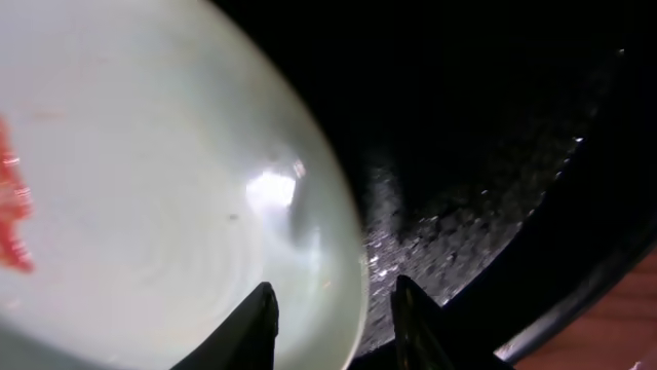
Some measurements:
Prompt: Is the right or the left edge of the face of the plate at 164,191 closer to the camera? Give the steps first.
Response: Normal (right, down, forward): (-0.11, 0.39, -0.91)
Result: right

